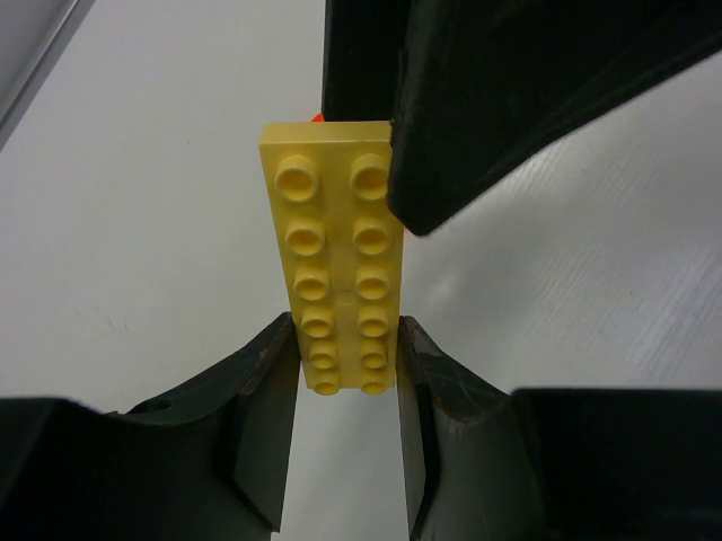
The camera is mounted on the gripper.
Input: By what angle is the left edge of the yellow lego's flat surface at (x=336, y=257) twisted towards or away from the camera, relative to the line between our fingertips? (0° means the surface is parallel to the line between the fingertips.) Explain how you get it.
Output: Normal (right, down, forward): x=0.00, y=0.66, z=-0.75
Line between the fingertips: x=1.00, y=-0.01, z=-0.01
Result: towards by 1°
